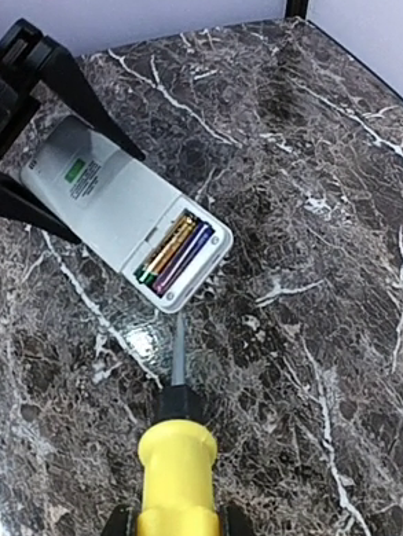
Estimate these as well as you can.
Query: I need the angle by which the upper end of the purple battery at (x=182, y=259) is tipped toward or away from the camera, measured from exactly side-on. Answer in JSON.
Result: {"direction": "toward", "degrees": 2}
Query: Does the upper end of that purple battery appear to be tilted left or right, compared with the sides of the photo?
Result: Right.
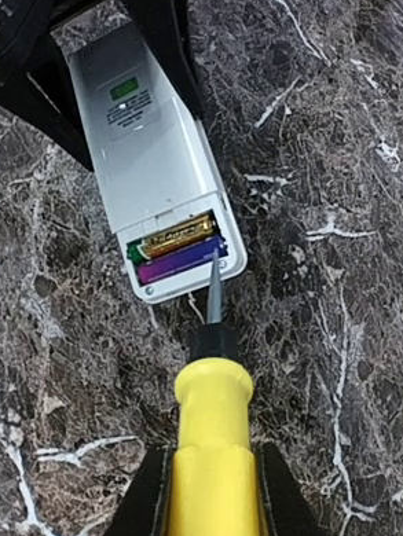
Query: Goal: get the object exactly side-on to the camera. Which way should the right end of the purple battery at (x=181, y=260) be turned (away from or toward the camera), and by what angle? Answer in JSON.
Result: {"turn": "away", "degrees": 19}
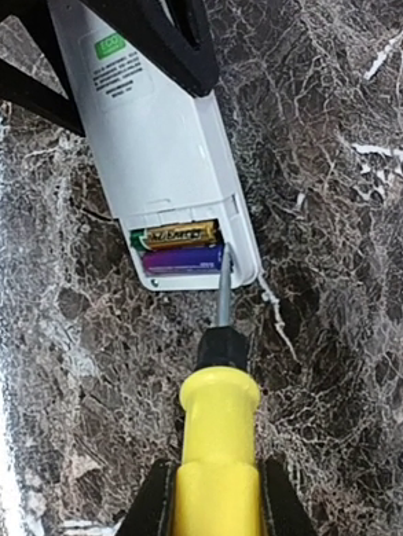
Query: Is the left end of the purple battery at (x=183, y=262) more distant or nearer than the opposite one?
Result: More distant.
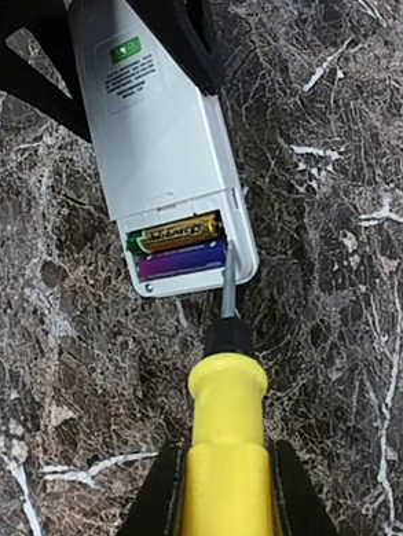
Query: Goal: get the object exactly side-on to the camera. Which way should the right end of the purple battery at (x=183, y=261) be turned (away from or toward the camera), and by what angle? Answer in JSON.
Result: {"turn": "away", "degrees": 32}
